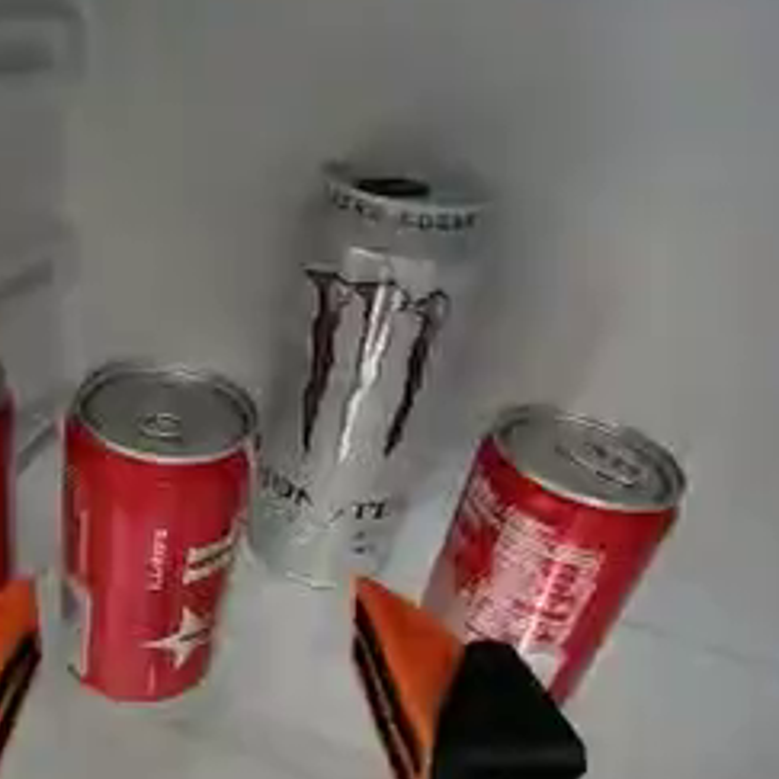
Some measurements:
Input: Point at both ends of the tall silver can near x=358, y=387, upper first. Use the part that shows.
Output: x=413, y=175 and x=307, y=582
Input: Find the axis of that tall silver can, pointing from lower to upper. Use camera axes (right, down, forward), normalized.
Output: (0.23, -0.88, -0.42)
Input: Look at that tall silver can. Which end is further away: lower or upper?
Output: the lower end
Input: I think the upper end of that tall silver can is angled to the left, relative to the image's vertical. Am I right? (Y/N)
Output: N
